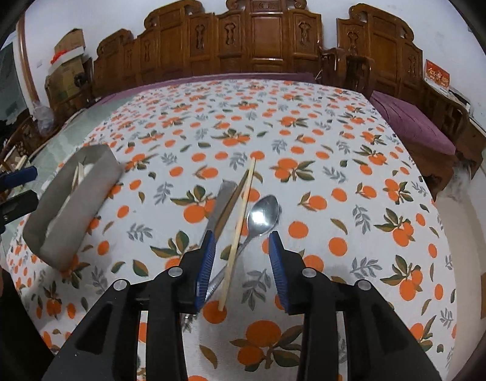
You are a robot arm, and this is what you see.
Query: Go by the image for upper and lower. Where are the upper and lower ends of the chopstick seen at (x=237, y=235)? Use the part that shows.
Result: (x=254, y=158) and (x=219, y=311)
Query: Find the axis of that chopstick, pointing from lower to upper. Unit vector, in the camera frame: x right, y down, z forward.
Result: (0.18, -0.75, 0.63)
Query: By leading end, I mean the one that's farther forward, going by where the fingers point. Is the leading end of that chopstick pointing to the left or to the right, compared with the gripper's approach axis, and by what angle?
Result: to the right by 13°
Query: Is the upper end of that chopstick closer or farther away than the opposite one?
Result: farther away
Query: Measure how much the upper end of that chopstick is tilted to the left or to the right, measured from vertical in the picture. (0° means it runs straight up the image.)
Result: to the right by 13°
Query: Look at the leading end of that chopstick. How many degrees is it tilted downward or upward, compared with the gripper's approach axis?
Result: upward by 35°
